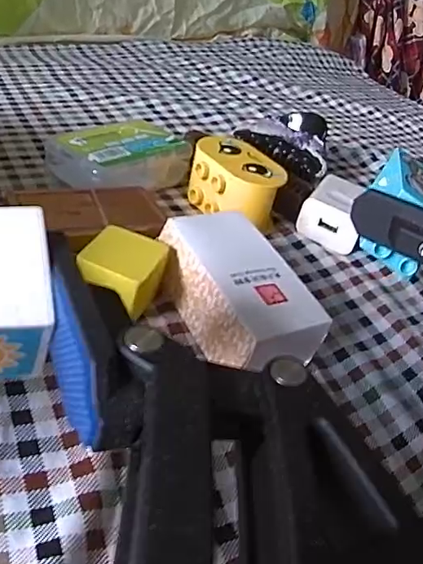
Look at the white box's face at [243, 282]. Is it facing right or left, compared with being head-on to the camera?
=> Right.
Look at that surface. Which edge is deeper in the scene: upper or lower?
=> The upper edge.
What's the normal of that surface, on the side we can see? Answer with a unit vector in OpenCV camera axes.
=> (0.28, -0.76, -0.59)
